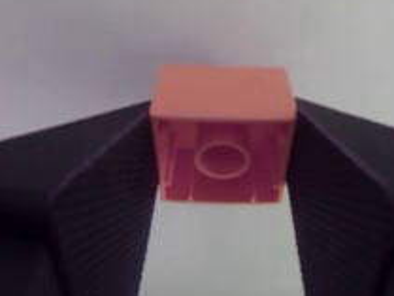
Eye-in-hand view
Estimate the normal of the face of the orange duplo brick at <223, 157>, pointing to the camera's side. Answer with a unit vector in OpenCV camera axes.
[-0.07, 0.67, -0.74]
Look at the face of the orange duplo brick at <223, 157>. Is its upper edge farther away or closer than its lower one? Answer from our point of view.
Closer
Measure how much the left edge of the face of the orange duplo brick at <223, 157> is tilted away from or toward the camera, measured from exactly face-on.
1 degree away from the camera
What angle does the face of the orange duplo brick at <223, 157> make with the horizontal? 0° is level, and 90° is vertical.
7 degrees
